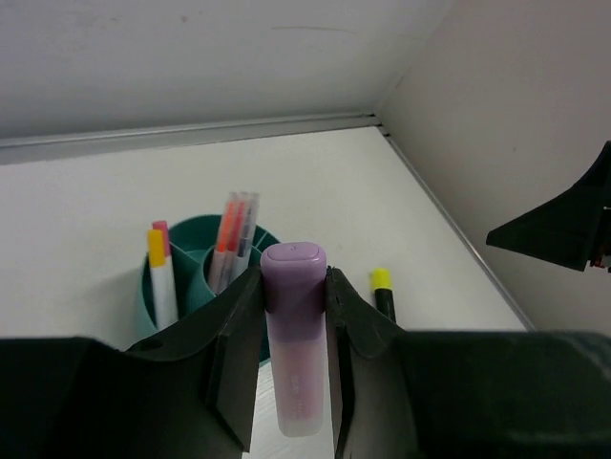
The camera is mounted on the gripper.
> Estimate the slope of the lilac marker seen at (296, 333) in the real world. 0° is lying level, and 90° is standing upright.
55°
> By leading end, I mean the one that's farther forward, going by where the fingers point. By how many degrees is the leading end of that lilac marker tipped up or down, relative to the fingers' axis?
71° up
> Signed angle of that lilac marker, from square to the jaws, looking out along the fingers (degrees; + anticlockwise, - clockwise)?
0
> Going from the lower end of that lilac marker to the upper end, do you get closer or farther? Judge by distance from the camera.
closer
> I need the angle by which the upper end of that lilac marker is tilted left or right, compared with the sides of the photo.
2° left
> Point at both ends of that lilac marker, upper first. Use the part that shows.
(293, 242) and (300, 436)
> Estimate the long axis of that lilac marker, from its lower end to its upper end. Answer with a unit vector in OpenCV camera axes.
x=-0.01, y=-0.86, z=-0.51
